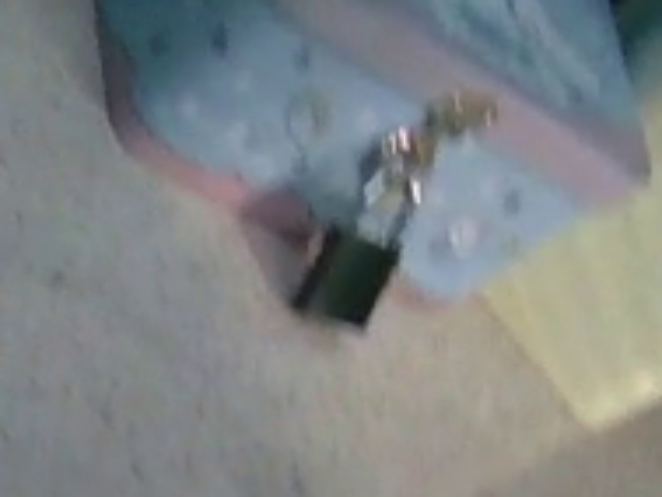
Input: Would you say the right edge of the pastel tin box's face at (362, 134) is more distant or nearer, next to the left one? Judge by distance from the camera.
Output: more distant
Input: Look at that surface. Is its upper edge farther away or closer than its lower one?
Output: closer
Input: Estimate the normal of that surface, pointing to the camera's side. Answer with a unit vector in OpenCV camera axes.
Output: (0.21, 0.77, -0.61)
